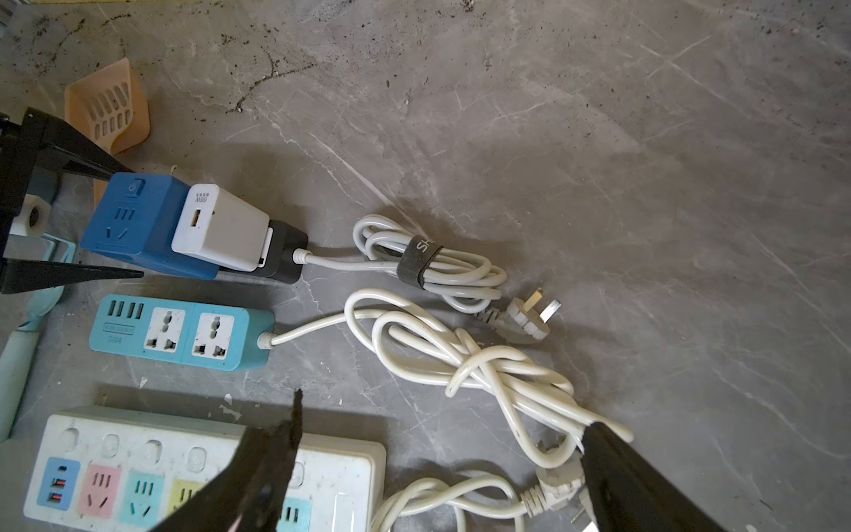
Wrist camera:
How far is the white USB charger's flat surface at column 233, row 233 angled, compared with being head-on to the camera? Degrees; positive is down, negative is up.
3
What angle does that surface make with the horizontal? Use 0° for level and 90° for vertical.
84 degrees.
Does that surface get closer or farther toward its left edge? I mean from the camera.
Closer.
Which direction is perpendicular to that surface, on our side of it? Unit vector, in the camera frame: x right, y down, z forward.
x=0.95, y=0.09, z=-0.30
